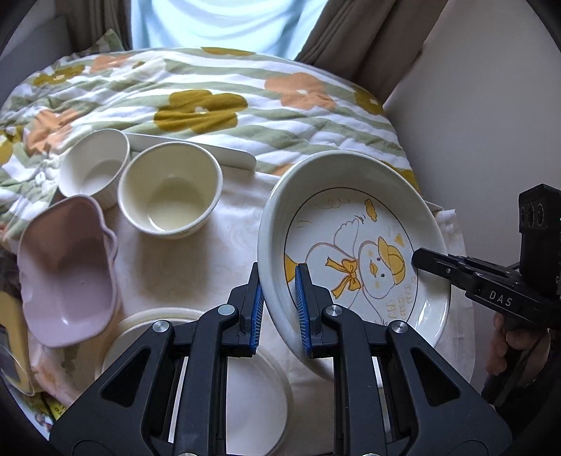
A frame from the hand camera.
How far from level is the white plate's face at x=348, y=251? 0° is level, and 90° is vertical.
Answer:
6°
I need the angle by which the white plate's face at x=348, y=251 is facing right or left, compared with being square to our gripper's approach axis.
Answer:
Right by 21°
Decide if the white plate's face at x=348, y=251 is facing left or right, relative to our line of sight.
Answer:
Right
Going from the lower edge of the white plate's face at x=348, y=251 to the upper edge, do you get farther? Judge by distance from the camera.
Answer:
Yes
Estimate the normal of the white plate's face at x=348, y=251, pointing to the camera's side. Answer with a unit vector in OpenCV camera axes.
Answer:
x=0.32, y=-0.25, z=-0.91
